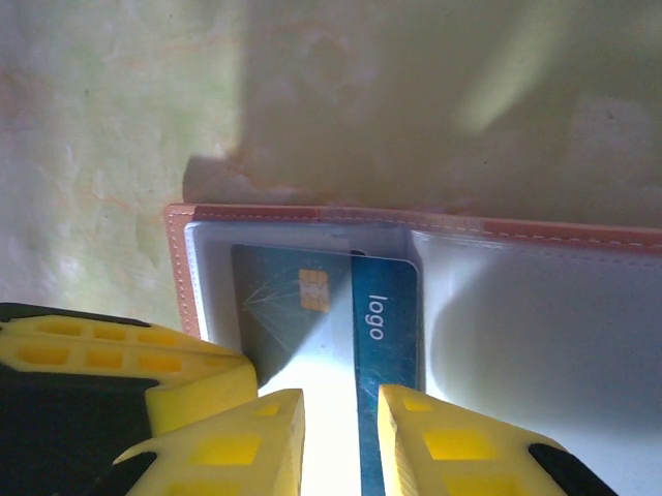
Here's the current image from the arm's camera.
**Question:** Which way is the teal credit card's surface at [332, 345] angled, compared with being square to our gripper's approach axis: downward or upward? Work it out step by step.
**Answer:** Normal (right, down, forward): x=-0.50, y=0.24, z=-0.83
Fingers: x=0.01, y=-0.42, z=0.91
Result: Up.

